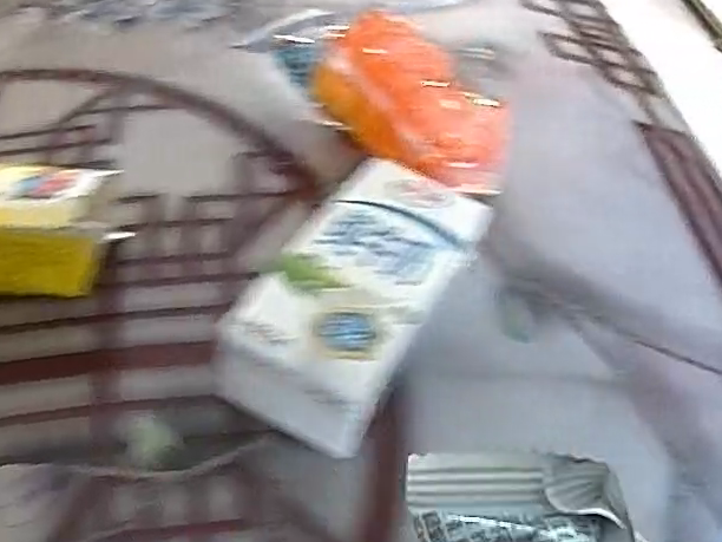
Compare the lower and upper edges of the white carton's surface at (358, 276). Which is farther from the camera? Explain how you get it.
Normal (right, down, forward): [0.18, -0.66, -0.73]
Result: The upper edge.
